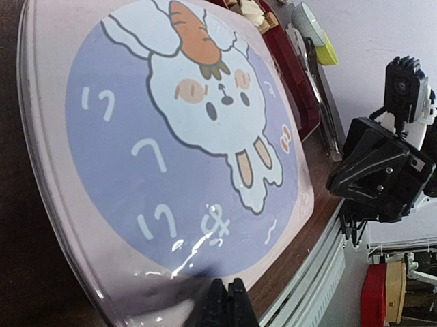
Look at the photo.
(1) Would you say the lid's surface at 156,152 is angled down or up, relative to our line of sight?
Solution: Up
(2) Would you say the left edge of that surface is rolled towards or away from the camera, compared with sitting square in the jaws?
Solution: Towards the camera
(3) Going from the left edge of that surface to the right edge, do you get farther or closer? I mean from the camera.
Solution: Farther
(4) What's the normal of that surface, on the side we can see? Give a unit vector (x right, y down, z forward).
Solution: x=0.67, y=-0.21, z=-0.72
